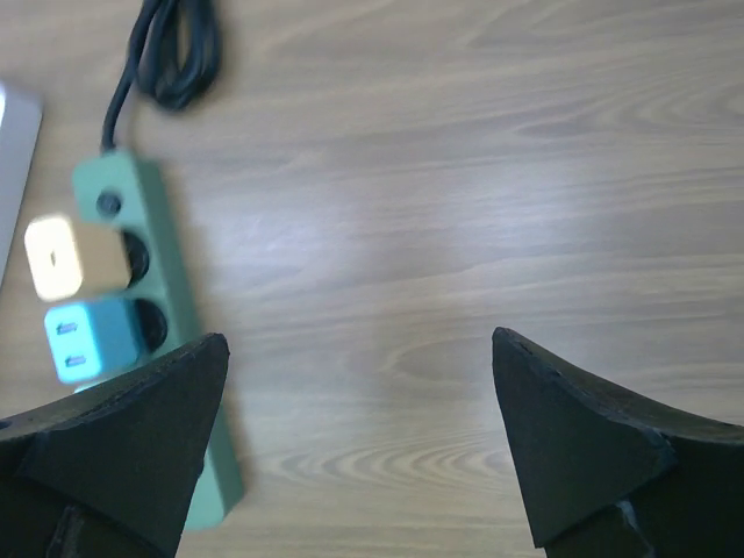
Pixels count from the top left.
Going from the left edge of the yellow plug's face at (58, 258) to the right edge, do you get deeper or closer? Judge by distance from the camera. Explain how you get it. Normal (right, down, forward): [-0.09, 0.02, -1.00]
Result: closer
